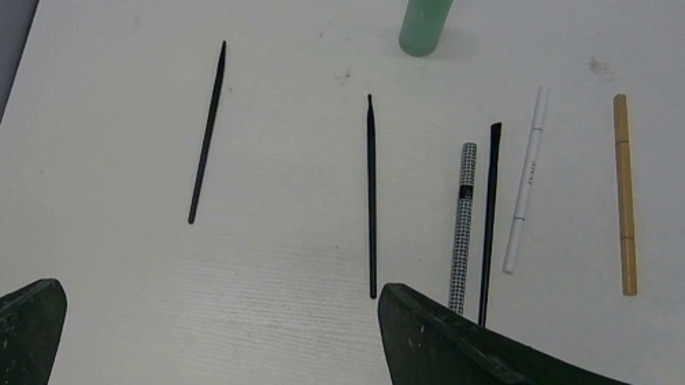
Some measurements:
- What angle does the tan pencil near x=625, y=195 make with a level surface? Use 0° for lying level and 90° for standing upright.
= 0°
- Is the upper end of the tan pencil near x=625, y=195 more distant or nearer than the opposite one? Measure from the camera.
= More distant
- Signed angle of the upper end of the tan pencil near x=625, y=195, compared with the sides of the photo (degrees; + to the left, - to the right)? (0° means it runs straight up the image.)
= 3
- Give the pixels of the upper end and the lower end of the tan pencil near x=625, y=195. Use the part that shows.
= x=619, y=94 and x=630, y=295
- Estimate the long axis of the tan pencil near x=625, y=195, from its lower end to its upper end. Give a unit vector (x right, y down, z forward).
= (0.09, -0.93, 0.36)
